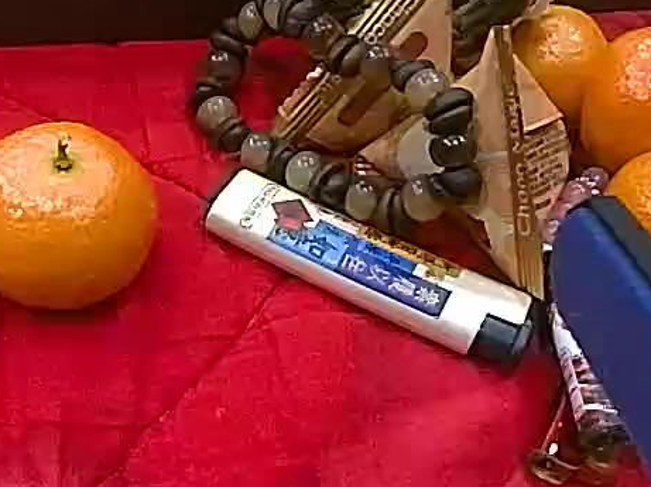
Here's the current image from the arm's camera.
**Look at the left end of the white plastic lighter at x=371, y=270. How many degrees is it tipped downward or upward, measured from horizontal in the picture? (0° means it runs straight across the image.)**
upward by 25 degrees

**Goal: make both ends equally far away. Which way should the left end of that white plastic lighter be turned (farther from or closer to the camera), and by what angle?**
turn it closer to the camera by 7 degrees

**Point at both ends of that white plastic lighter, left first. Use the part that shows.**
x=214, y=195 and x=530, y=340

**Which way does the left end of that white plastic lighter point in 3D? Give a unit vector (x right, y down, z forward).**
x=-0.89, y=-0.43, z=0.17

